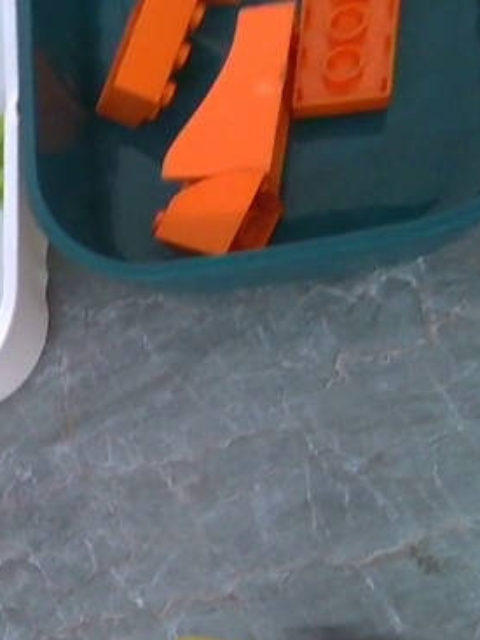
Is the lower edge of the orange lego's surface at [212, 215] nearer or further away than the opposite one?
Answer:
Nearer
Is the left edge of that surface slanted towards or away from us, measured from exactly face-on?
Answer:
Away
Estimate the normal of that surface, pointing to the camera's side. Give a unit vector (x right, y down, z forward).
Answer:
(-0.19, -0.24, -0.95)
